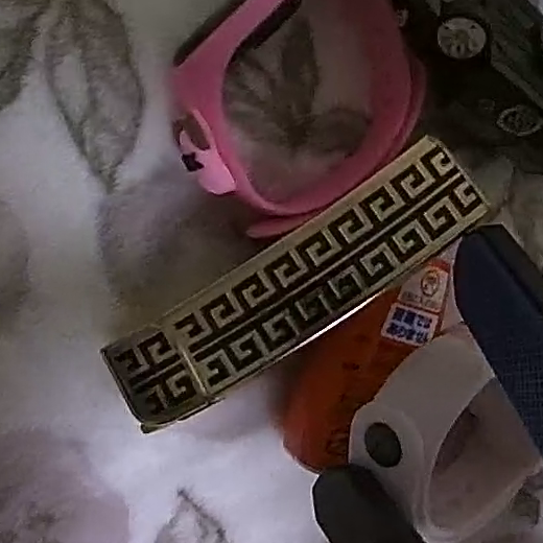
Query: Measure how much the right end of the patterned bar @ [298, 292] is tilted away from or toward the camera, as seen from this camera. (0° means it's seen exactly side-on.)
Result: 5° toward the camera
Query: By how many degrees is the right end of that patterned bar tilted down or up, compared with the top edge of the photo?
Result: 35° up
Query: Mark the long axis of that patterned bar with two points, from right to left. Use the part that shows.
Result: [462, 166] and [123, 401]
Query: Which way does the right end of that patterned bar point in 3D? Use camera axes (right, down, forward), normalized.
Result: (0.81, -0.57, -0.09)
